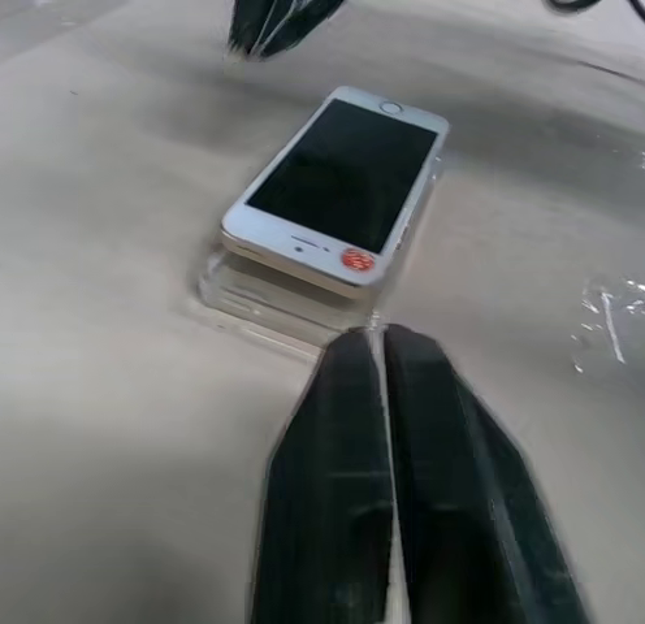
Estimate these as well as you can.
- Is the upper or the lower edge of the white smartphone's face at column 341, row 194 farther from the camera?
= Upper.
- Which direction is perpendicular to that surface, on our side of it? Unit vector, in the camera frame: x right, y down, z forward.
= x=0.16, y=-0.62, z=-0.76
